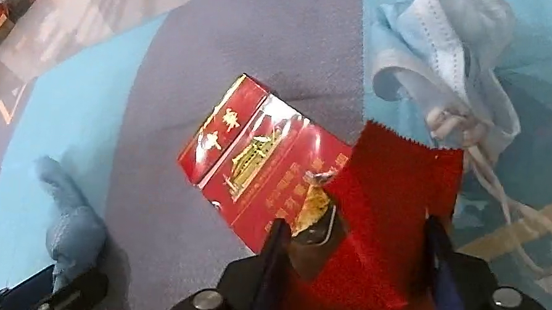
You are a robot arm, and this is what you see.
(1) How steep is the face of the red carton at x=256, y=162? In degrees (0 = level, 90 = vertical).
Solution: 8 deg.
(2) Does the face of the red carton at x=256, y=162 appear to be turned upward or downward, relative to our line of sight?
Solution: Upward.
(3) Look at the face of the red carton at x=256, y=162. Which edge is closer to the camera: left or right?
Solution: The right edge.
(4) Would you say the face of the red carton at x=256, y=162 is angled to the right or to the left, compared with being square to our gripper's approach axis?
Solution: To the left.
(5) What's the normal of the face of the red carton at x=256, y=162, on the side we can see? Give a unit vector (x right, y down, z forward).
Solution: (-0.52, -0.35, -0.78)
